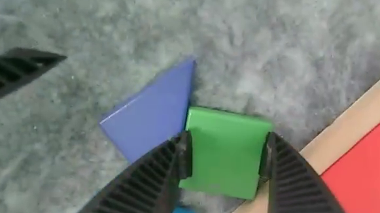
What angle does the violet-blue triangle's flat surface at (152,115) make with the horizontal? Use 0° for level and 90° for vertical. 1 degree.
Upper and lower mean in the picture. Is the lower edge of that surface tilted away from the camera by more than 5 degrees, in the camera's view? Yes.
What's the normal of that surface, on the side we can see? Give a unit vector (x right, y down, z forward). [-0.02, 0.22, -0.97]
